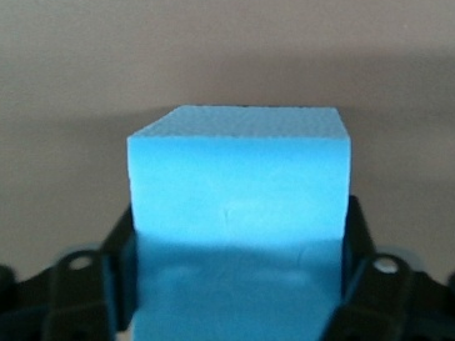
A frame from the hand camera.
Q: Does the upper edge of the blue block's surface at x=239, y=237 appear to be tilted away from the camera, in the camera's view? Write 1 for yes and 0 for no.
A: 0
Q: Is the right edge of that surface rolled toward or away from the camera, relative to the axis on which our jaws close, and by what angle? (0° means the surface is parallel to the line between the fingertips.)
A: Away by 1 degree.
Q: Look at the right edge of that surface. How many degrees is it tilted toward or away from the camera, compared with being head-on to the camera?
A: Toward by 4 degrees.
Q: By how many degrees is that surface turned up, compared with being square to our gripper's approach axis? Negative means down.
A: 1
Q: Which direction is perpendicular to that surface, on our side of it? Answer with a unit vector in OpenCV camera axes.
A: [-0.08, 0.35, -0.93]
